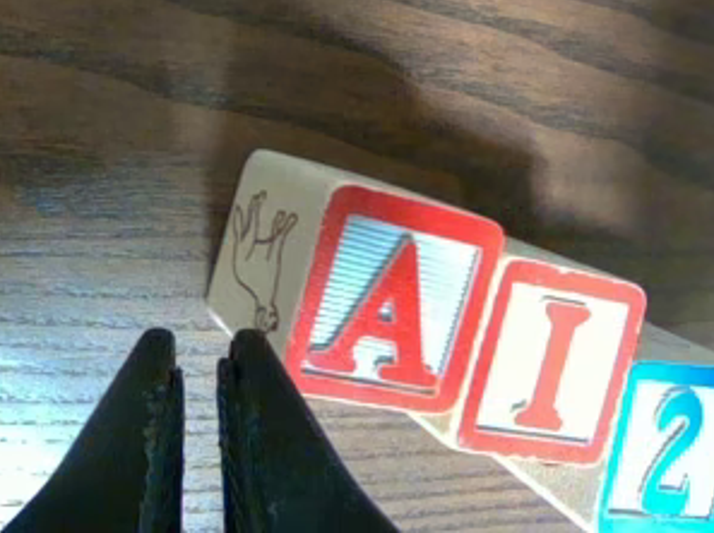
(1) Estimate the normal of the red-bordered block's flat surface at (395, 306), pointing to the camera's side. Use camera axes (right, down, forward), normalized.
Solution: [0.46, 0.25, -0.85]
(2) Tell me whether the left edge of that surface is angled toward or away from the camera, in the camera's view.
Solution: Toward
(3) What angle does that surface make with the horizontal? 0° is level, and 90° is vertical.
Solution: 3 degrees
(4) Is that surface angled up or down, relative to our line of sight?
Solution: Down
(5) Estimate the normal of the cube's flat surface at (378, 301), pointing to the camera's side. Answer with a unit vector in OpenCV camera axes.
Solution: [0.46, 0.24, -0.86]
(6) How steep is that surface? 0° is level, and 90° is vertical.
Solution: 3 degrees
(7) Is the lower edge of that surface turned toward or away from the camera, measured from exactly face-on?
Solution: Away
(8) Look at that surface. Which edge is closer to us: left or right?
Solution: Left
